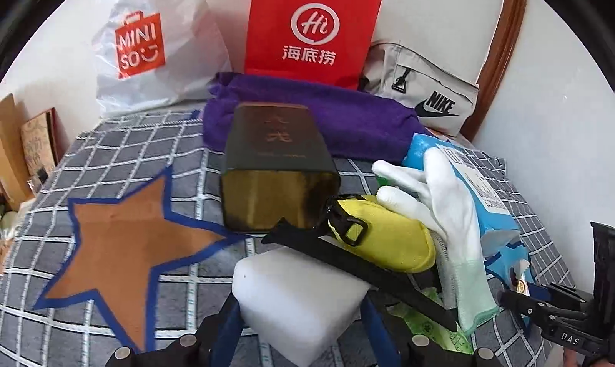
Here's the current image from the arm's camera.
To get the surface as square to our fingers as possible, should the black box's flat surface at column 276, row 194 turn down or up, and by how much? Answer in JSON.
{"turn": "up", "degrees": 38}
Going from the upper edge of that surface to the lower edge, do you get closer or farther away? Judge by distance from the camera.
Farther away.
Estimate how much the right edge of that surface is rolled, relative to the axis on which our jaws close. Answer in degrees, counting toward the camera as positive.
-8
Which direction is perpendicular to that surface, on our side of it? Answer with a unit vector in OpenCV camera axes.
[0.15, 0.65, -0.75]
